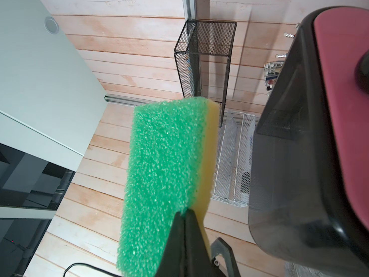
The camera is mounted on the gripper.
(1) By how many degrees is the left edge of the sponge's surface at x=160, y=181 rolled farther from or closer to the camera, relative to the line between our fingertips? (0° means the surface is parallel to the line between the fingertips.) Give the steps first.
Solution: Normal (right, down, forward): x=-0.45, y=-0.19, z=-0.87
Line between the fingertips: x=1.00, y=0.01, z=-0.01
Result: 26° farther from the camera
